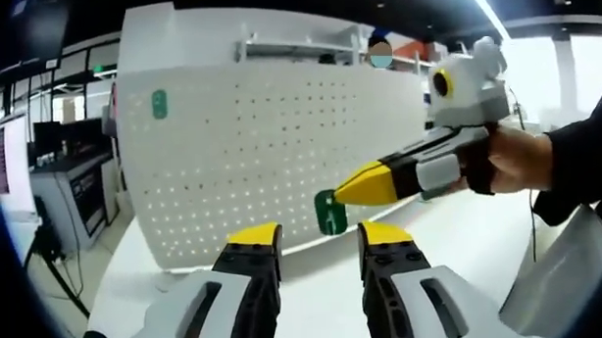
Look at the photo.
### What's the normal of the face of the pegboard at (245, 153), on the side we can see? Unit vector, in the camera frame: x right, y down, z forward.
[0.41, 0.24, -0.88]

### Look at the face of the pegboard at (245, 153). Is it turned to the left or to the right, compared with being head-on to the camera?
To the right

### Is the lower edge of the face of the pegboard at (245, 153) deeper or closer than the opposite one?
Deeper

